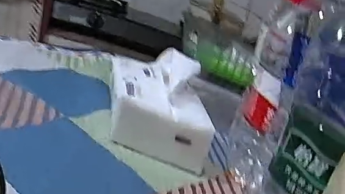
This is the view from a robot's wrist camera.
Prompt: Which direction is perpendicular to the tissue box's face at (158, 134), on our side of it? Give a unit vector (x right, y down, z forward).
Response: x=0.12, y=0.27, z=-0.96

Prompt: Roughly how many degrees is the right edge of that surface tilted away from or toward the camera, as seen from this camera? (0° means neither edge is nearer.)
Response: 5 degrees away from the camera.

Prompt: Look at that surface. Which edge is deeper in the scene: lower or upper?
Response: The lower edge.

